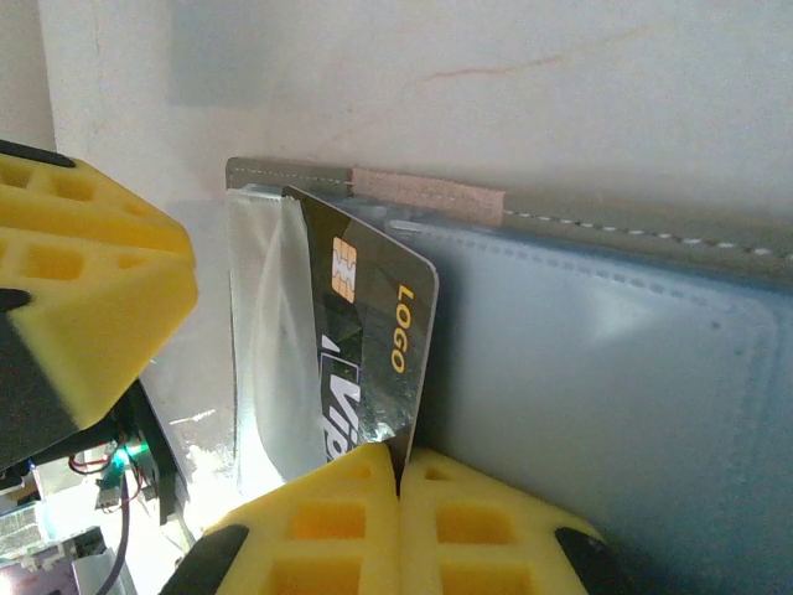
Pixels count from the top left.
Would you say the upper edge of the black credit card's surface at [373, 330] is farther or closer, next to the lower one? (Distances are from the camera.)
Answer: Closer
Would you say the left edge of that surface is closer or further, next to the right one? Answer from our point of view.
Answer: Further
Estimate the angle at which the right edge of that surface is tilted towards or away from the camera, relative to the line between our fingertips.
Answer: Towards by 51 degrees
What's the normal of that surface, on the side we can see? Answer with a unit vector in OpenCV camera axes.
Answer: [-0.78, 0.16, -0.60]
